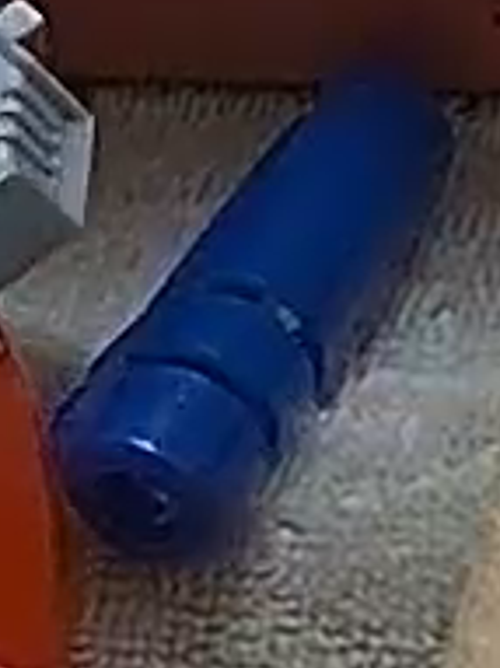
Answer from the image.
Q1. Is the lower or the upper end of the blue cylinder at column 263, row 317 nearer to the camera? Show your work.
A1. Ends: upper column 423, row 89; lower column 106, row 545
Axis, lower to upper (right, down, forward): x=0.44, y=-0.64, z=0.63
Result: the lower end

